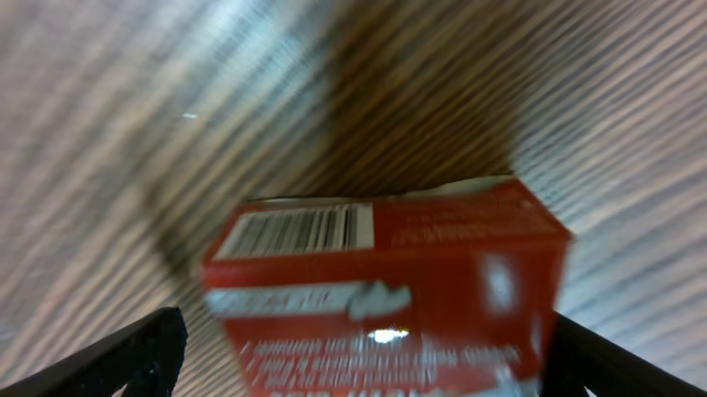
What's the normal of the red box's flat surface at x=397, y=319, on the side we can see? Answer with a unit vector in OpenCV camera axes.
(-0.01, 0.38, -0.93)
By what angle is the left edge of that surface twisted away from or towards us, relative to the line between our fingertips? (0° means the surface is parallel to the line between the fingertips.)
0 degrees
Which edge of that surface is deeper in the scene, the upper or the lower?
lower
